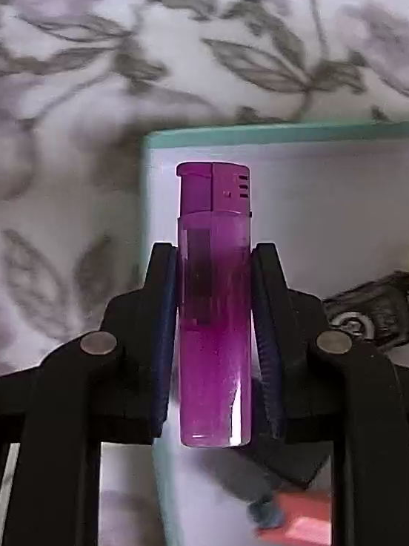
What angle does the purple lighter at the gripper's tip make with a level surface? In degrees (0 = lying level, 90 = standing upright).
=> 12 deg.
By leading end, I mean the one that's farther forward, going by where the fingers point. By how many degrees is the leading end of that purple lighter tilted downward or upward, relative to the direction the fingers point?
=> 60 deg up.
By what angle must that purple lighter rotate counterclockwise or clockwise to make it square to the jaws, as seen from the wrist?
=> Turn it 2 deg CW.
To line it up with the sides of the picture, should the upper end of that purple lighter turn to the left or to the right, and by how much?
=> Turn it 1 deg right.
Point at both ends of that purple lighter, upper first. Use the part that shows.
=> (211,161) and (217,446)
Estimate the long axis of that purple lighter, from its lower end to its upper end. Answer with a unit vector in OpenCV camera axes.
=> (-0.02, -1.00, -0.04)
